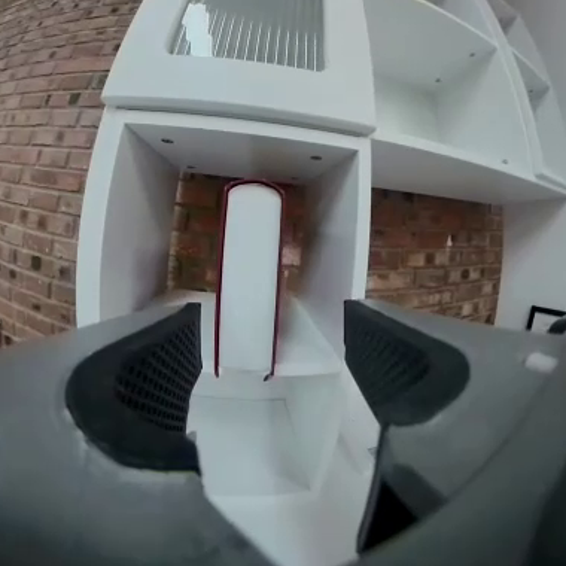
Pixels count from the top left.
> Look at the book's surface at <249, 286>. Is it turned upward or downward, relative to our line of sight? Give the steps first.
Normal (right, down, forward): [0.07, 0.24, -0.97]
Result: down
